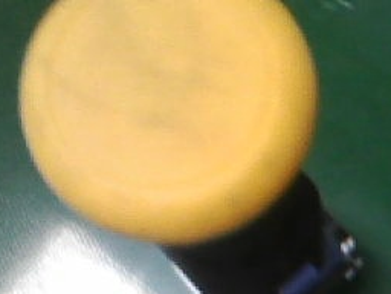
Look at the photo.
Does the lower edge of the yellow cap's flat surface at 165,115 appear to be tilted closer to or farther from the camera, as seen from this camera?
closer

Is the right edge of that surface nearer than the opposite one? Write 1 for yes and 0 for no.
1

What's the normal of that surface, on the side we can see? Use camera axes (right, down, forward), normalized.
[-0.19, -0.35, -0.92]

